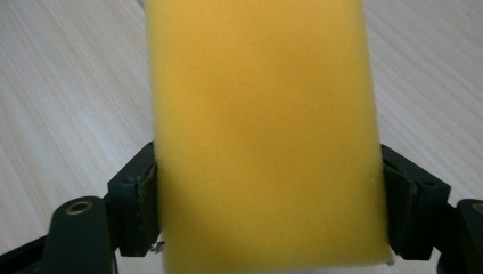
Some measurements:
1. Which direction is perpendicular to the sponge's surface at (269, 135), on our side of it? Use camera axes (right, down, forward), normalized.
x=0.01, y=-0.03, z=-1.00
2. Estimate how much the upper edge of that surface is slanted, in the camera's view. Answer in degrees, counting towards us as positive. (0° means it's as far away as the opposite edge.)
-2
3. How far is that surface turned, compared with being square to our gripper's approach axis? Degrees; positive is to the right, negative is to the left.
0
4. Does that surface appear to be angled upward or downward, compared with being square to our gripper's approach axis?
Up.
